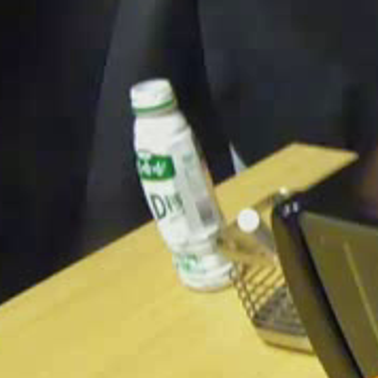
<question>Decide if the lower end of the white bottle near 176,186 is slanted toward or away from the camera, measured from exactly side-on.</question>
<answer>away from the camera</answer>
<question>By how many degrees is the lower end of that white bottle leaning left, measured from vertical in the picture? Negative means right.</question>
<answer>-17</answer>
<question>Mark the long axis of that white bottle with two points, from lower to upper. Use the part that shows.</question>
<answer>214,290 and 149,80</answer>
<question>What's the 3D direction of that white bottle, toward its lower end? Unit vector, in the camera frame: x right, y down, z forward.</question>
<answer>(0.25, 0.93, 0.25)</answer>
